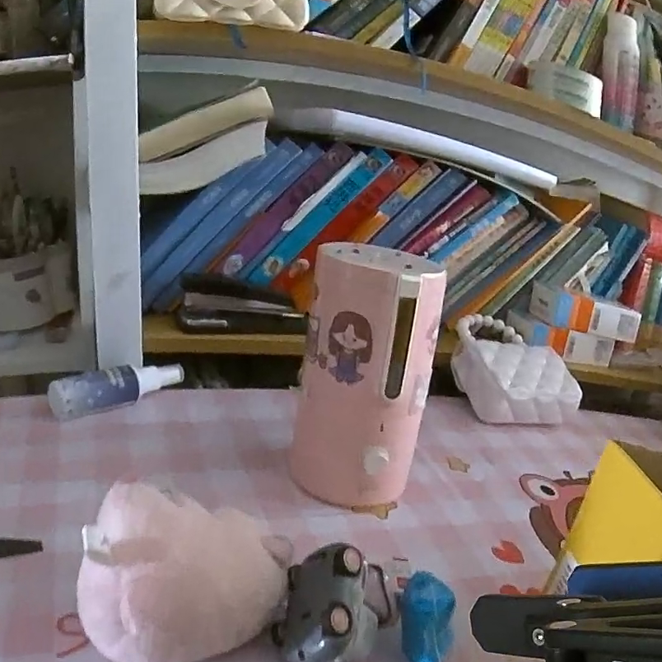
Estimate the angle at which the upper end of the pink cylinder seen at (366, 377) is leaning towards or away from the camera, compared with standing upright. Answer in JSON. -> {"direction": "away", "degrees": 1}
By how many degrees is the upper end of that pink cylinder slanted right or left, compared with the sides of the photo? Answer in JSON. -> {"direction": "right", "degrees": 12}
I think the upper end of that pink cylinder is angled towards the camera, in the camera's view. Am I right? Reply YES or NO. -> YES
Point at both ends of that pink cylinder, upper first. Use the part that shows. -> (389, 249) and (337, 505)
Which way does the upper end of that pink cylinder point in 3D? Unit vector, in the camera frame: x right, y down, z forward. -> (0.17, -0.94, -0.29)
